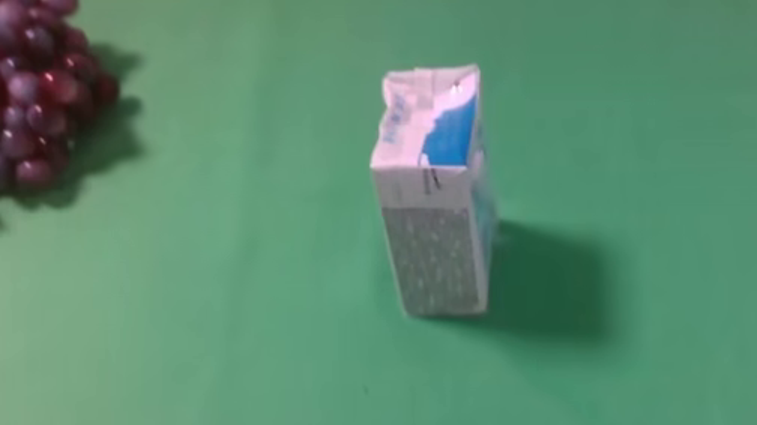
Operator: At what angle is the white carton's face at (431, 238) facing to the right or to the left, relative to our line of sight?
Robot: 7° left
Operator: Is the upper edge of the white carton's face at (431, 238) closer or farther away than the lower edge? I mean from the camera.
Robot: closer
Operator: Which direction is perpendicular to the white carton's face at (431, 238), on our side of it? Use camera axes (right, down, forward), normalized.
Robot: (-0.11, 0.75, -0.65)
